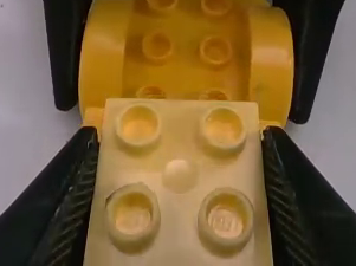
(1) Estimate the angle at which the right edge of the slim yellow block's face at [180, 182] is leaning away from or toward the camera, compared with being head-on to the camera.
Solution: 3° away from the camera
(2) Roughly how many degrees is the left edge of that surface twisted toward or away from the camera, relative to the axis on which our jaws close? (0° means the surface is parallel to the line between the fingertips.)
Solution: 3° toward the camera
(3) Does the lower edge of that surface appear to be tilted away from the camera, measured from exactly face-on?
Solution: No
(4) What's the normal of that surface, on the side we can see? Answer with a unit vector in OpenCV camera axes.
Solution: [0.05, -0.30, -0.95]
